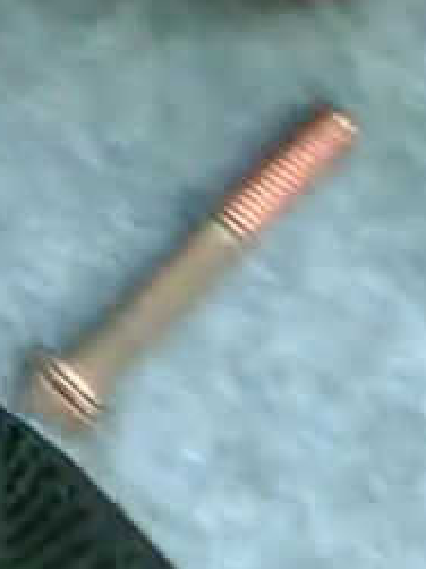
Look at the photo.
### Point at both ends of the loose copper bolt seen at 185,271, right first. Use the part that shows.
347,111 and 35,421

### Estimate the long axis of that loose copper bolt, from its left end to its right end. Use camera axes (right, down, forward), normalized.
x=0.70, y=-0.72, z=0.06

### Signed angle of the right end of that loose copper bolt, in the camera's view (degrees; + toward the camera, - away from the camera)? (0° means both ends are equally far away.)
-3

